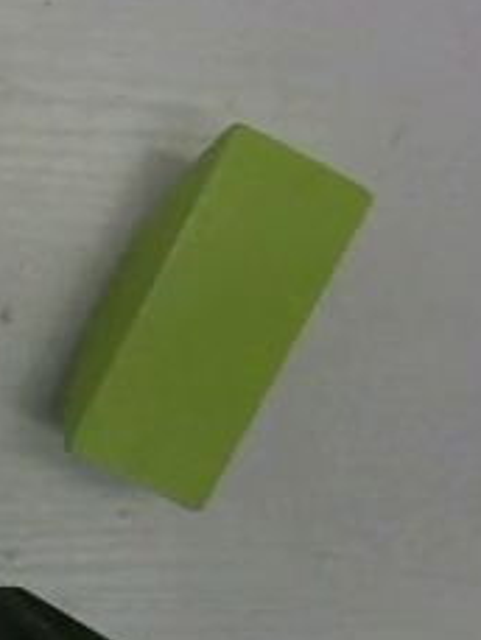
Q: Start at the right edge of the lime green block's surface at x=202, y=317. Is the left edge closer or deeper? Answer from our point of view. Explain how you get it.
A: Normal (right, down, forward): [0.46, 0.07, -0.88]
Result: closer
